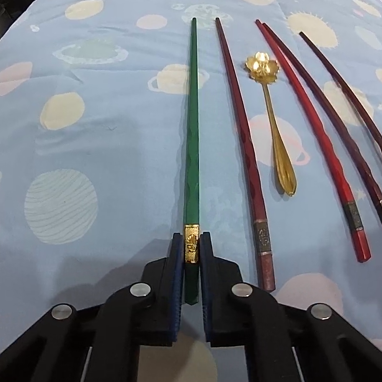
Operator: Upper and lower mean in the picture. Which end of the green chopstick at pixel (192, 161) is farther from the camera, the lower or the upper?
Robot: the upper end
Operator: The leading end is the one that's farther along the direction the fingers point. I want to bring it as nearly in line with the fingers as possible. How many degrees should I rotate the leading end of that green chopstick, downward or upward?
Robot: turn it downward by 48 deg
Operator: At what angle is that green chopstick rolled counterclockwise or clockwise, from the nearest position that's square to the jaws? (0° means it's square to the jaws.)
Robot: clockwise by 1 deg
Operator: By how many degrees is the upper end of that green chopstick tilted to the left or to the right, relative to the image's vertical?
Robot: to the right by 1 deg
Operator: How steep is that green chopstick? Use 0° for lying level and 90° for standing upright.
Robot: 1 deg
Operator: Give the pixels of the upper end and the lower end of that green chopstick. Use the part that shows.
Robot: (194, 18) and (190, 304)
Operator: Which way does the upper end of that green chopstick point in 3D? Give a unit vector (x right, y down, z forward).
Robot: x=0.01, y=-0.92, z=0.39
